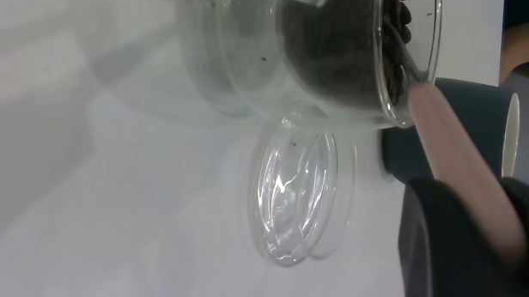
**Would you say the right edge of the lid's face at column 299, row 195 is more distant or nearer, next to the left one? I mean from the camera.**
More distant

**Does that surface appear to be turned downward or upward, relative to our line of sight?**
Downward

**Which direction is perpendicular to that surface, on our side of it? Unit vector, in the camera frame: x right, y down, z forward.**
(0.84, 0.14, -0.52)

